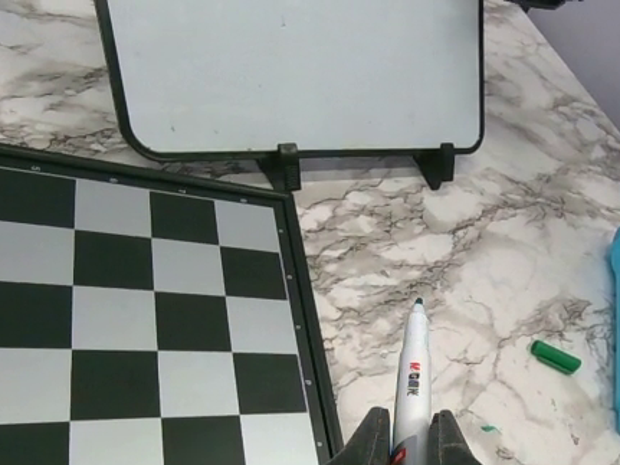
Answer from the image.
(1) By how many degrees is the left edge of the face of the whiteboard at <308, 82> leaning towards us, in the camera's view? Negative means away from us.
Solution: 31
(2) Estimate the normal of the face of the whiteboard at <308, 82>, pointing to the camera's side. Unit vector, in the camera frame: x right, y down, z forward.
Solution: (0.50, 0.05, -0.87)
